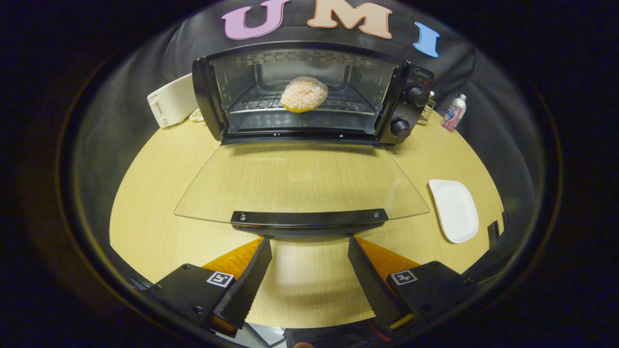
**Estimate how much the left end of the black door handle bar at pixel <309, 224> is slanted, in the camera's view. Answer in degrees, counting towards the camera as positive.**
3

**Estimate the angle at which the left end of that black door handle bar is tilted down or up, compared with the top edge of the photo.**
down by 1 degree

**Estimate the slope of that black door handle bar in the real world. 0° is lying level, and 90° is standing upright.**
0 degrees

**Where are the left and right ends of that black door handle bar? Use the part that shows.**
<230, 222> and <388, 219>

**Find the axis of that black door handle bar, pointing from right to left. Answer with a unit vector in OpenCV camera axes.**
x=-1.00, y=0.01, z=-0.05

